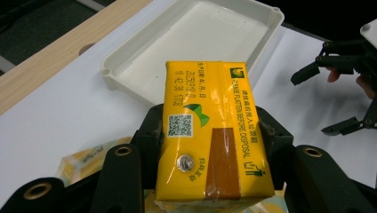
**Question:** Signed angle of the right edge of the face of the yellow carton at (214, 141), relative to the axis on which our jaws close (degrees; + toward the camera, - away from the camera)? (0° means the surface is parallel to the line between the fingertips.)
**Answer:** -3

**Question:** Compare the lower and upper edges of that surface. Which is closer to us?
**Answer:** the lower edge

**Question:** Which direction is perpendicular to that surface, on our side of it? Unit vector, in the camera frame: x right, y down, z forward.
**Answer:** (0.06, -0.57, -0.82)

